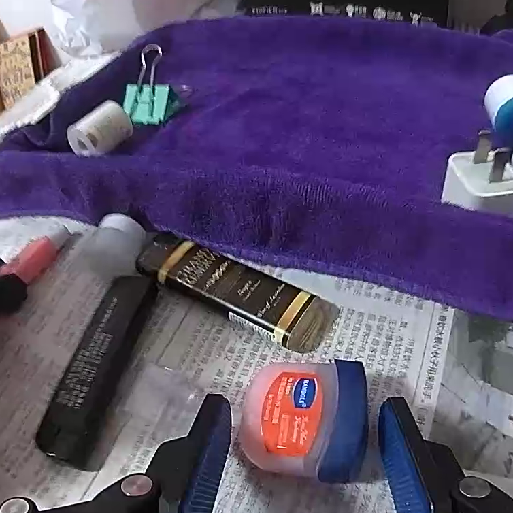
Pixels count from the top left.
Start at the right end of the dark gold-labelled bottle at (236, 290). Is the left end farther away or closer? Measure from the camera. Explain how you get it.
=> Ends: left (145, 246); right (328, 333)
Axis, right to left (right, down, forward): (-0.82, -0.35, 0.46)
Result: farther away
